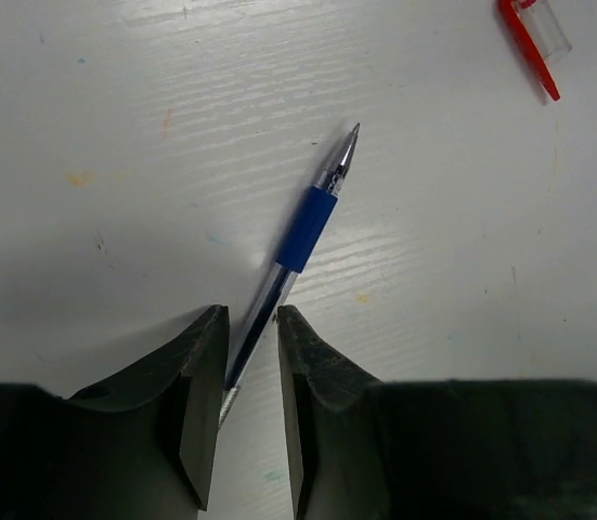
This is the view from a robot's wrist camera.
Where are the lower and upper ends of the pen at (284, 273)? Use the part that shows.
(208, 421) and (359, 124)
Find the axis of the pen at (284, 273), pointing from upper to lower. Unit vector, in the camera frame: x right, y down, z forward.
[-0.45, 0.89, 0.12]
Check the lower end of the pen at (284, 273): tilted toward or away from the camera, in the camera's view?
Away from the camera
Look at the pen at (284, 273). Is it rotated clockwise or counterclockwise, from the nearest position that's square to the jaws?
Clockwise
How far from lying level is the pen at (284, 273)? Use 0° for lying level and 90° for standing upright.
3 deg
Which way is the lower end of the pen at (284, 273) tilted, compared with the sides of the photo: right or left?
Left
